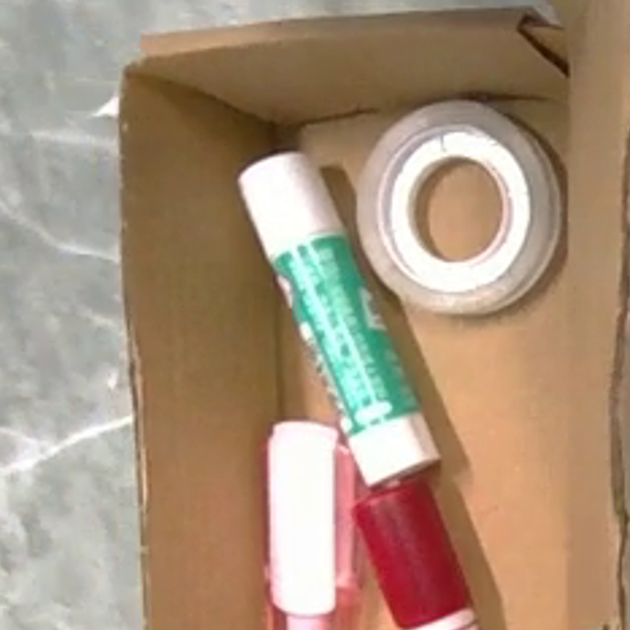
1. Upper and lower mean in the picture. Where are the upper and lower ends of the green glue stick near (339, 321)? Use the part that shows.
(270, 157) and (404, 475)
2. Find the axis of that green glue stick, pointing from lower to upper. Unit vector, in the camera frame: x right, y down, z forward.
(-0.36, -0.92, 0.15)
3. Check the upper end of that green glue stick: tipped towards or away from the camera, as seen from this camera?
away from the camera
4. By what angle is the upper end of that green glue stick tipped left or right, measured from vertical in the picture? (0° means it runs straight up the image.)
left by 23°
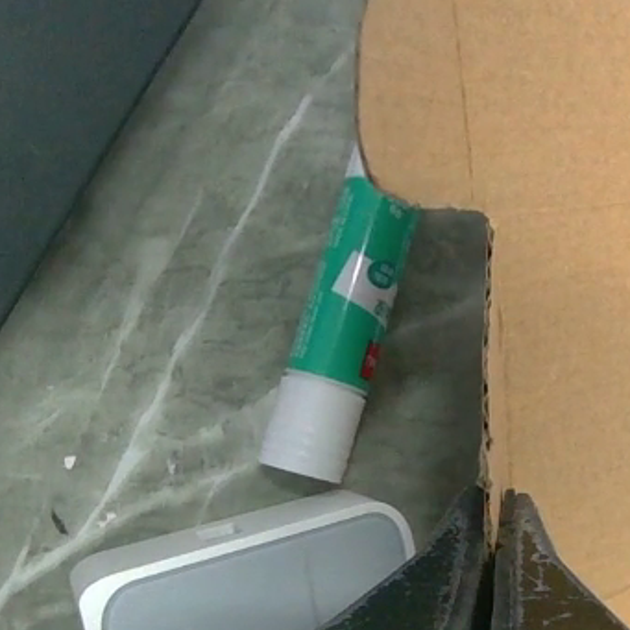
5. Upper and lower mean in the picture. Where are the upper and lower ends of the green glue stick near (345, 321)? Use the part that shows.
(393, 163) and (298, 476)
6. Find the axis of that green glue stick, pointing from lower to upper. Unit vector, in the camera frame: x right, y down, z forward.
(0.29, -0.95, 0.14)
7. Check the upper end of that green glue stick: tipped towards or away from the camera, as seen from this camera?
away from the camera
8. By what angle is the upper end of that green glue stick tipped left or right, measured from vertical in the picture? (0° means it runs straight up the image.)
right by 17°
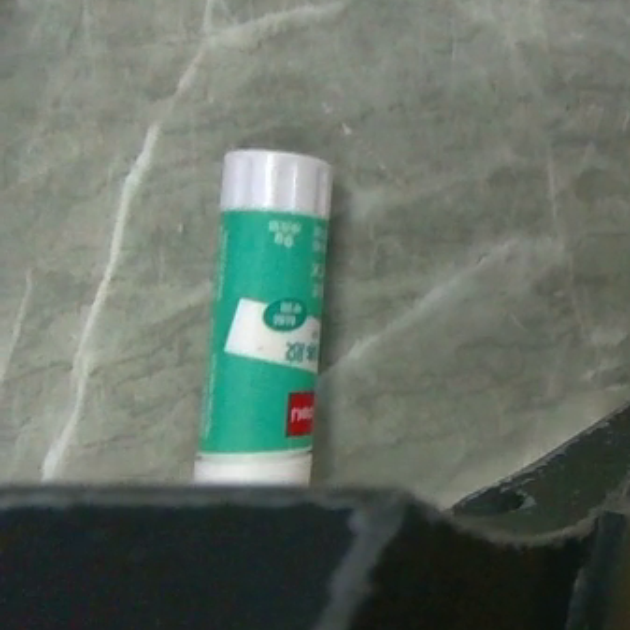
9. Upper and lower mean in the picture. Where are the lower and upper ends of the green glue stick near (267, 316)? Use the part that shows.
(251, 486) and (282, 152)
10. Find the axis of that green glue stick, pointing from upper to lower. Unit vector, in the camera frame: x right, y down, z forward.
(-0.06, 1.00, -0.04)
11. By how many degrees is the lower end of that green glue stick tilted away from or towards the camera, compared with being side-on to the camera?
towards the camera by 2°
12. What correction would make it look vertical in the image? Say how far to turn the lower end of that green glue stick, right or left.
turn it right by 5°
